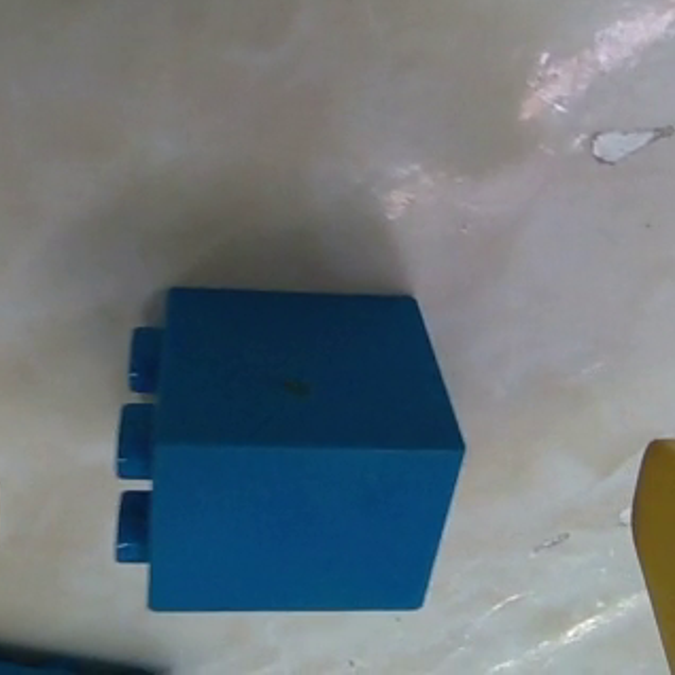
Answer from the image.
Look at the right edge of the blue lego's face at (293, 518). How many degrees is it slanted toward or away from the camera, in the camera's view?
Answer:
away by 7°
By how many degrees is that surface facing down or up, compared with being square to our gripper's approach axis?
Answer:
down by 2°
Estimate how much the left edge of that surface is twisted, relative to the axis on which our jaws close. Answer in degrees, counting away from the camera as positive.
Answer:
-5
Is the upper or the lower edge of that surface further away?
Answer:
lower
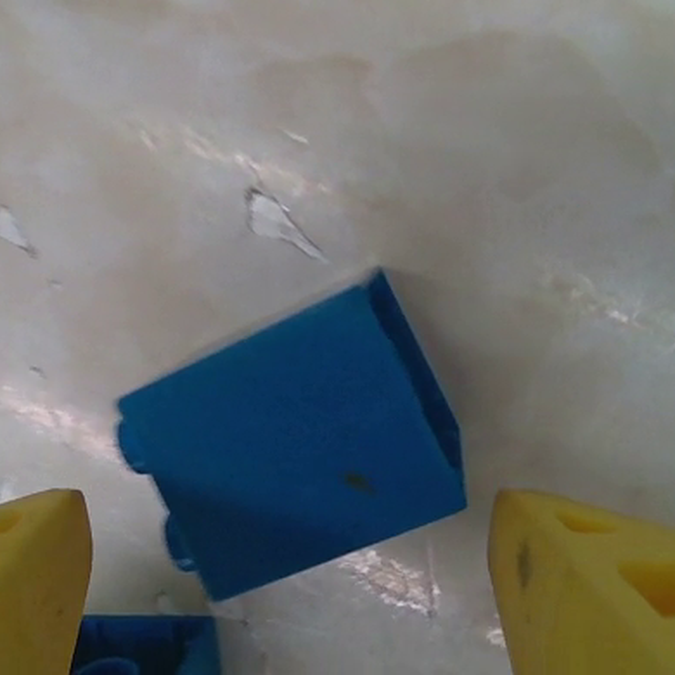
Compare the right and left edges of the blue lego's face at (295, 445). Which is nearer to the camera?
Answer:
right
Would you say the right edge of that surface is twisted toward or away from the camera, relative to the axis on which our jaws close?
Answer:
toward
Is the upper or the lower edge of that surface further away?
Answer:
lower
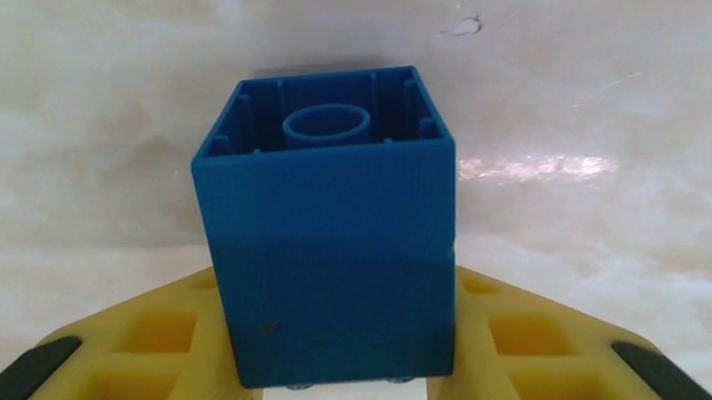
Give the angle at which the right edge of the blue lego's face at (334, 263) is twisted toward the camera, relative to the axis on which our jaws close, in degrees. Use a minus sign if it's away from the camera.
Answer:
0
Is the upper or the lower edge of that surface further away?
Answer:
lower
